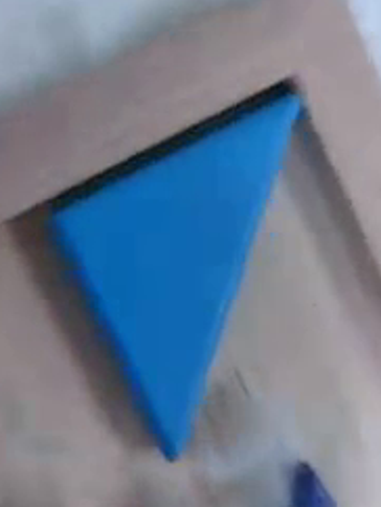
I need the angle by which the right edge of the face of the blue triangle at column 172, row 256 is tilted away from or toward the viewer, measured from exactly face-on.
11° away
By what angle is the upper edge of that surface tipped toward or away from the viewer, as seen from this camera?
2° toward
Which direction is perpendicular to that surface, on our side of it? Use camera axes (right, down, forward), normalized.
[0.21, 0.04, -0.98]
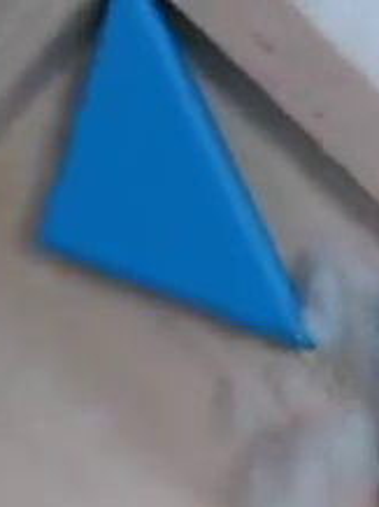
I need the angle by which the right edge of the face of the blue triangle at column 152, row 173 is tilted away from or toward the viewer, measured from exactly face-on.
22° toward
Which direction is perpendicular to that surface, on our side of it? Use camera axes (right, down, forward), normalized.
[-0.34, 0.05, -0.94]
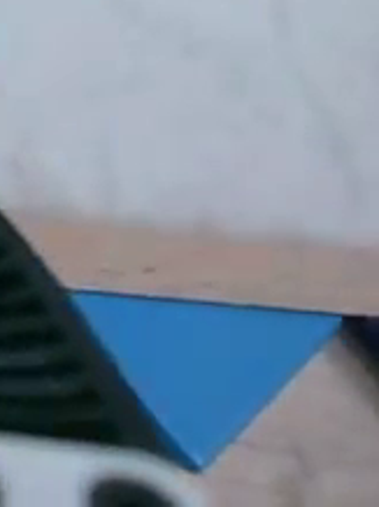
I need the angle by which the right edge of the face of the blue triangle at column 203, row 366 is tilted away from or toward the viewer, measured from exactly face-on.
27° away
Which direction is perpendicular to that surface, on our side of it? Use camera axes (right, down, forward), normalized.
[0.45, -0.03, -0.89]
